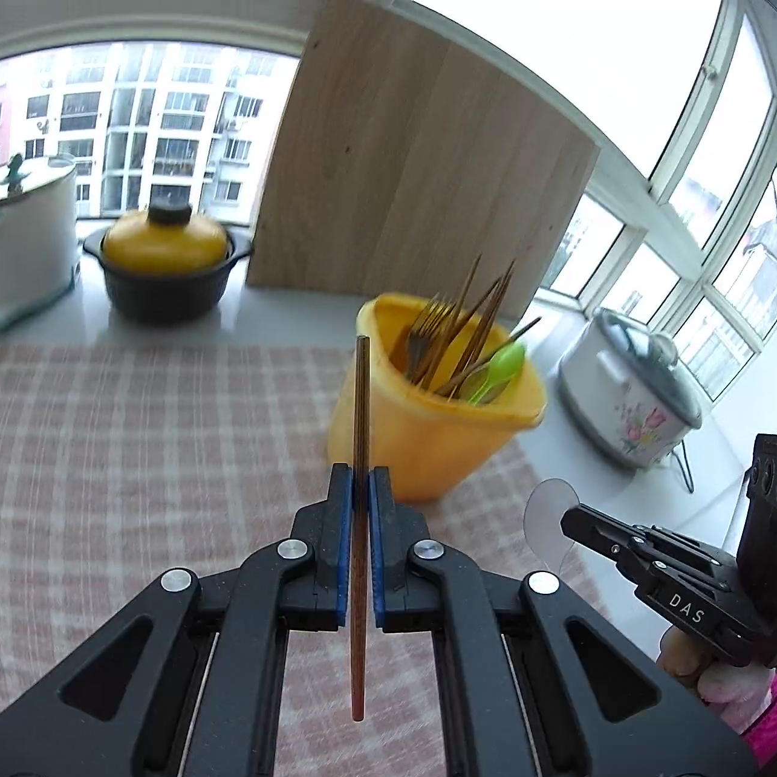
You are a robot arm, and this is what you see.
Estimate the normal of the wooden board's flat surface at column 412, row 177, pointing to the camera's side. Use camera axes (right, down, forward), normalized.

(0.39, 0.66, -0.64)

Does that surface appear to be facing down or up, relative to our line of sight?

Down

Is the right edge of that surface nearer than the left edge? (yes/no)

No

